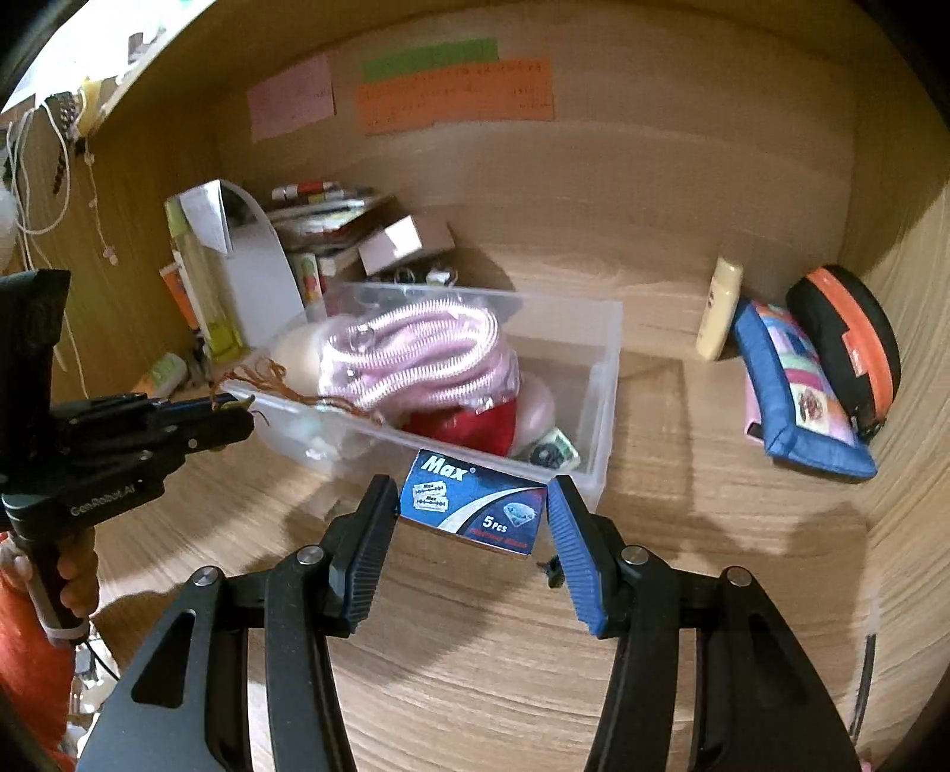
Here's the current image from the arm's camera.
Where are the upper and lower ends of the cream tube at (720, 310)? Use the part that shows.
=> (732, 261) and (705, 359)
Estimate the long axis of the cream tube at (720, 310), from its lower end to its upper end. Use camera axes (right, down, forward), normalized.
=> x=-0.09, y=-0.75, z=-0.65
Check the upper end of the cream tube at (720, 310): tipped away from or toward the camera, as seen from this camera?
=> Toward the camera
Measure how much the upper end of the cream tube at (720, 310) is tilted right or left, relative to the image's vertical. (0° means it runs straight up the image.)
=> 15 degrees right
